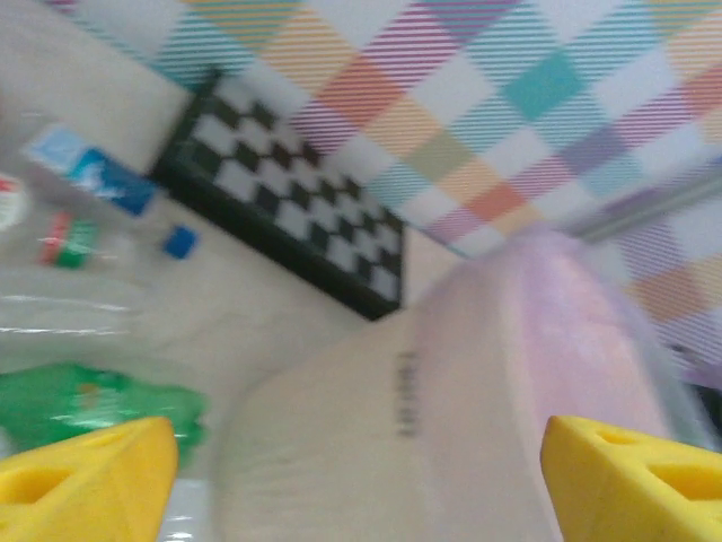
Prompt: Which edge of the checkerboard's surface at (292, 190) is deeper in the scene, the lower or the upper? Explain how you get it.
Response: Normal (right, down, forward): (0.71, -0.37, -0.60)
Result: Upper.

